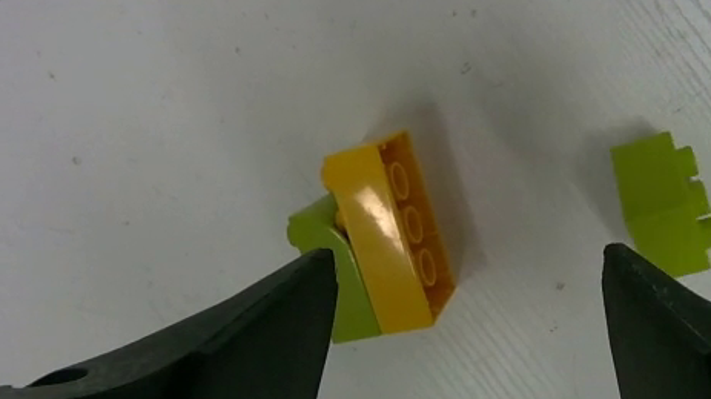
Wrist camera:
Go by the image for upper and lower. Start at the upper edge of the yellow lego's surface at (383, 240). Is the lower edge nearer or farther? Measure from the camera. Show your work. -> Normal (right, down, forward): (-0.37, 0.26, -0.89)
Result: Farther.
